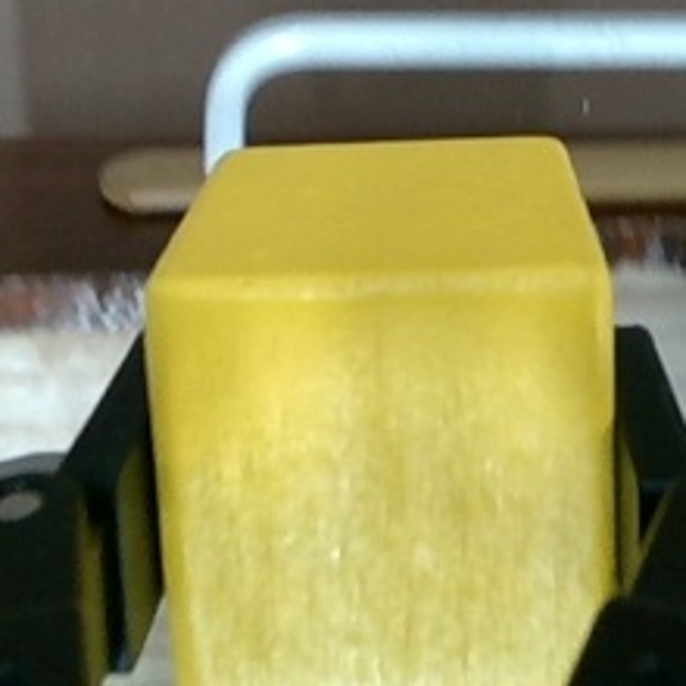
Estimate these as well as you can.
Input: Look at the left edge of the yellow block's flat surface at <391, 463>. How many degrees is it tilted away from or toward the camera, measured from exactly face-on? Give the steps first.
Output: Normal (right, down, forward): x=-0.08, y=0.37, z=-0.92
Result: away by 3 degrees
